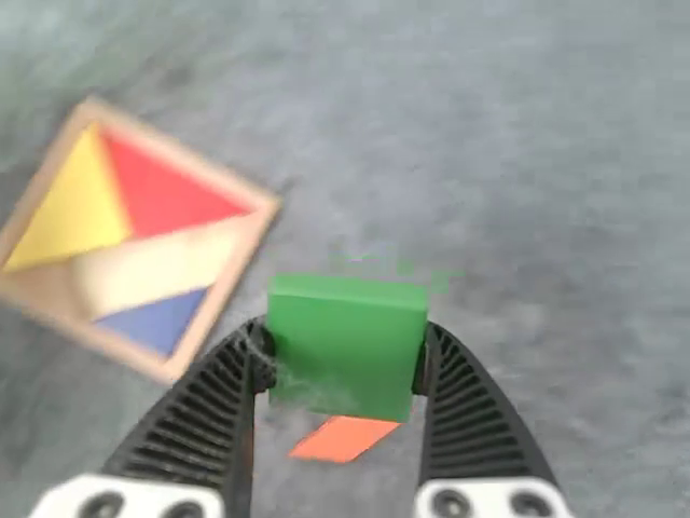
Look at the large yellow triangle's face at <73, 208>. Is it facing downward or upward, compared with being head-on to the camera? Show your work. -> Normal (right, down, forward): [0.10, -0.12, -0.99]
Result: up
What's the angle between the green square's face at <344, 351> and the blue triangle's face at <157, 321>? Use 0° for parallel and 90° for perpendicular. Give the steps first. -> Normal (right, down, forward): [-0.06, 0.30, -0.95]
Other normal: [0.14, -0.10, -0.98]
Result: 26°
